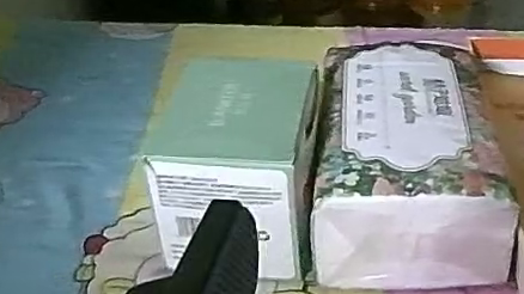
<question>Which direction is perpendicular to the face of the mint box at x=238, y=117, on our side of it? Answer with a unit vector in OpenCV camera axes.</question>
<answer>[-0.09, -0.81, -0.57]</answer>
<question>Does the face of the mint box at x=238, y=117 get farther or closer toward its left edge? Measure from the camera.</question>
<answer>farther</answer>
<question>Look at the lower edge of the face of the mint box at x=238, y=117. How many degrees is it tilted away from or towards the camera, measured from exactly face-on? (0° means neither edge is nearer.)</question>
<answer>57° towards</answer>
